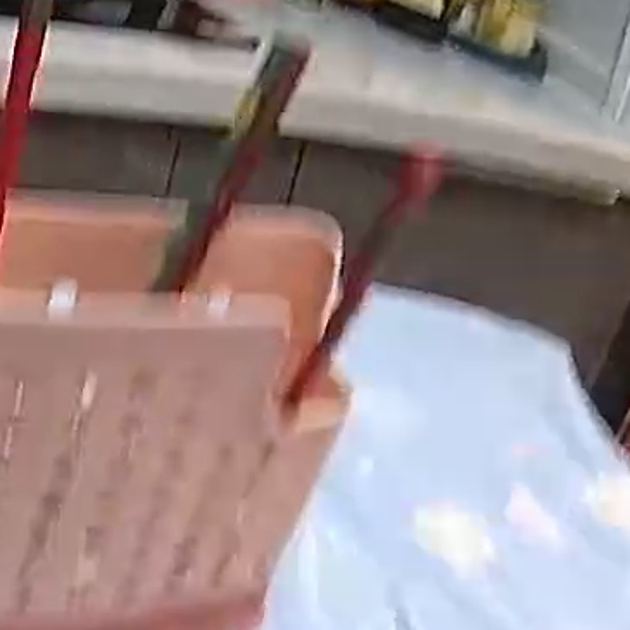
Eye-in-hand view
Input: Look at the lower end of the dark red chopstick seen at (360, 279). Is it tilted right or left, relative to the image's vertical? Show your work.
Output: Ends: lower (287, 410); upper (429, 147)
Result: Left.
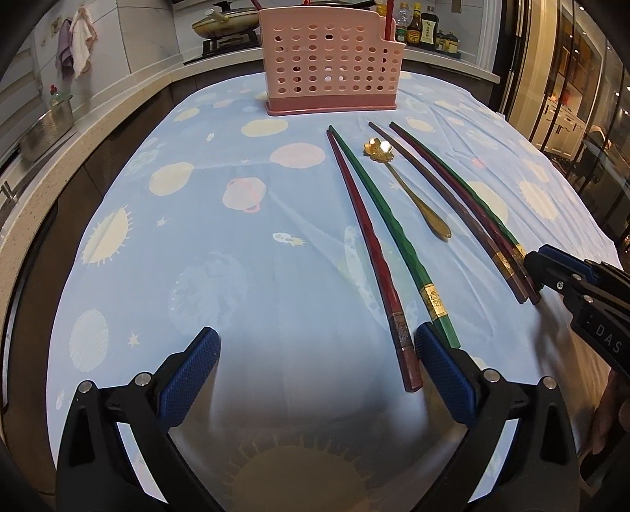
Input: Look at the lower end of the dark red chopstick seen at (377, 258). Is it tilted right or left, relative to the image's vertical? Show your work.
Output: Ends: lower (414, 391); upper (328, 130)
Result: Right.
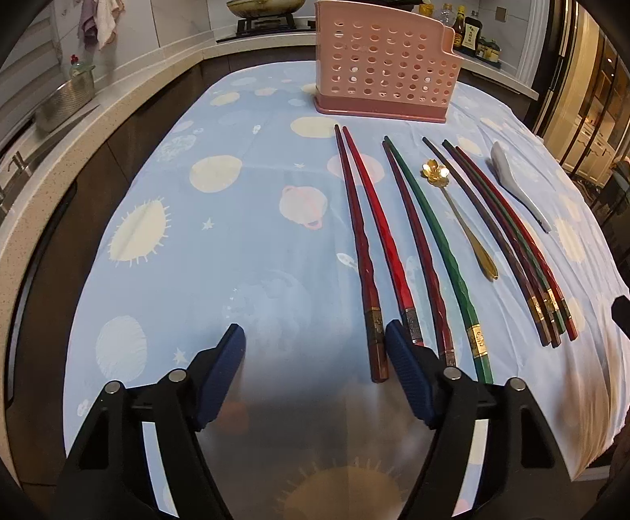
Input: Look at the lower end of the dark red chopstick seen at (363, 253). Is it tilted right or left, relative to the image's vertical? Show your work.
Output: Ends: lower (380, 382); upper (336, 125)
Result: Right.
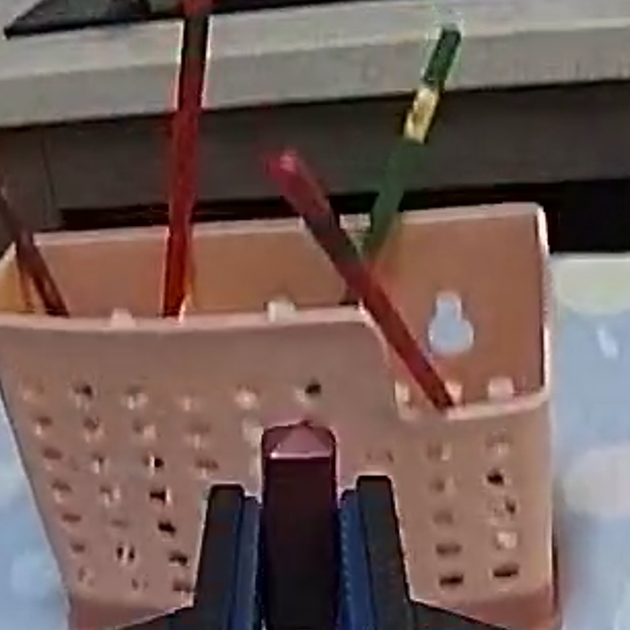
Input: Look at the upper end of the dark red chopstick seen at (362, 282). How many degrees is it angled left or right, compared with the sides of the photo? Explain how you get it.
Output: Ends: upper (276, 154); lower (448, 409)
Result: 34° left.
